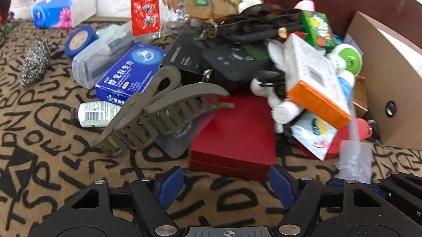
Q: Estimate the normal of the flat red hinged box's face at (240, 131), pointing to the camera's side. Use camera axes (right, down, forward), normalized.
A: x=0.16, y=-0.62, z=-0.77
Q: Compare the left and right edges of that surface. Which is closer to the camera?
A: left
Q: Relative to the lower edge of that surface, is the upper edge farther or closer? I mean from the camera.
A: farther
